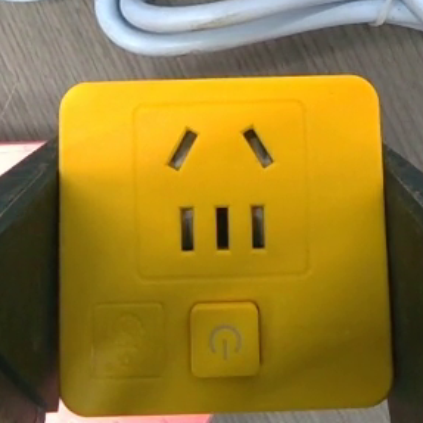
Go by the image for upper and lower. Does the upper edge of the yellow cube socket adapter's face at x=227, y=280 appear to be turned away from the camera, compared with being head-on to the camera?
nope
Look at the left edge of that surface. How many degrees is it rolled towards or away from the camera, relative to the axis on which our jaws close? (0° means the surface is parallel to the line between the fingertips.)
0 deg
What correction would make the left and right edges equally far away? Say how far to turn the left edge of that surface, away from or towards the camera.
0 deg
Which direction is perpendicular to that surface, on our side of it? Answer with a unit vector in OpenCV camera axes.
(-0.03, 0.12, -0.99)
